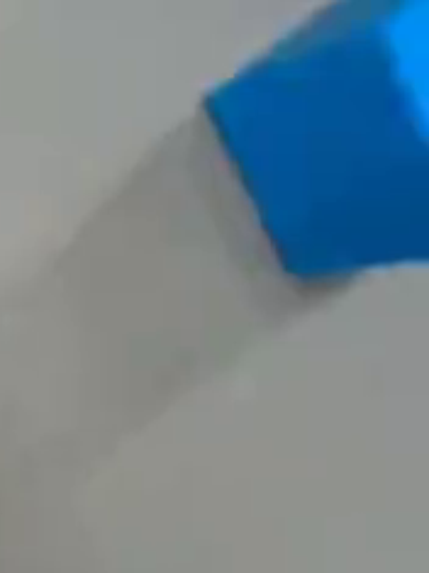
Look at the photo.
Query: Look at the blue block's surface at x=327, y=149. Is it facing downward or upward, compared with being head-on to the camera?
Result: downward
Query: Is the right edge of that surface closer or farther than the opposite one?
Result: closer
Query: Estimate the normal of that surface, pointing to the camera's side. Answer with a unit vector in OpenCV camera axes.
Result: x=-0.69, y=0.51, z=-0.52
